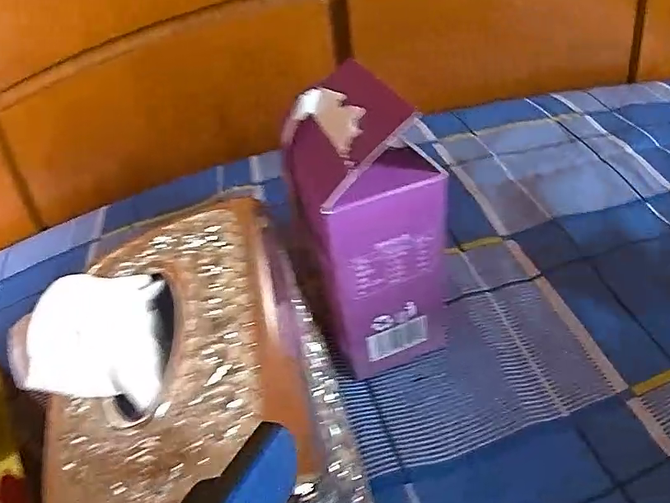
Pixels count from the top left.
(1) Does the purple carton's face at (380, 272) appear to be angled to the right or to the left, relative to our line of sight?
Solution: right
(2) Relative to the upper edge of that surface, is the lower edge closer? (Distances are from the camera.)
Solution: no
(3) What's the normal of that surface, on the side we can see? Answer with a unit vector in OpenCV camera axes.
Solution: x=0.32, y=0.53, z=-0.79
